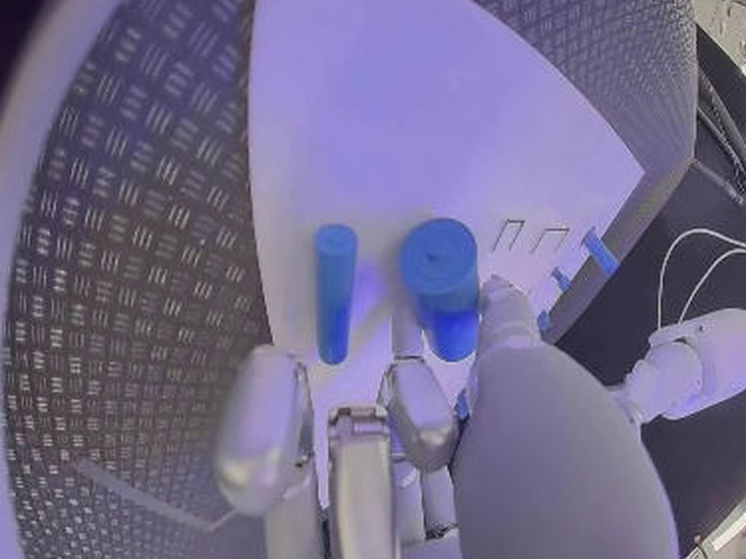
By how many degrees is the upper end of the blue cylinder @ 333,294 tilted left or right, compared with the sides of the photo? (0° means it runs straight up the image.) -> right by 2°
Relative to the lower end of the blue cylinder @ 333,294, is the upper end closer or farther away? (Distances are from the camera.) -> closer
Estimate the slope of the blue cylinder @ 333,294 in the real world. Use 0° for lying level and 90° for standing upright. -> 3°
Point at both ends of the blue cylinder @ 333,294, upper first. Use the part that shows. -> 338,225 and 332,363
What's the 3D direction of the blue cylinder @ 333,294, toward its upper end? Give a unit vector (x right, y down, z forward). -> x=0.14, y=-0.78, z=-0.60
